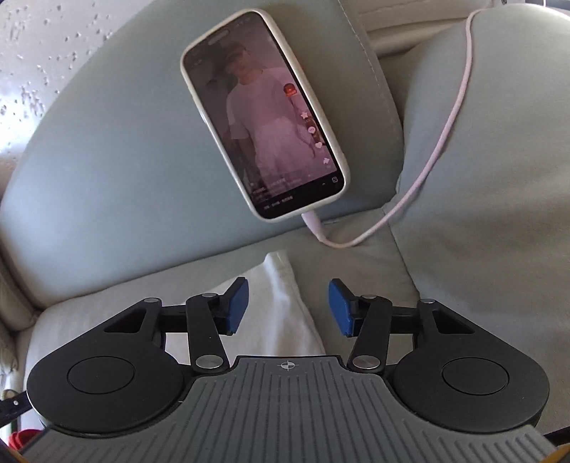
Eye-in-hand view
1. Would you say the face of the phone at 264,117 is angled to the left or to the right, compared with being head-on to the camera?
left
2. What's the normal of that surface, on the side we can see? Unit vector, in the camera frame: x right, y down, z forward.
x=-0.23, y=0.44, z=-0.87
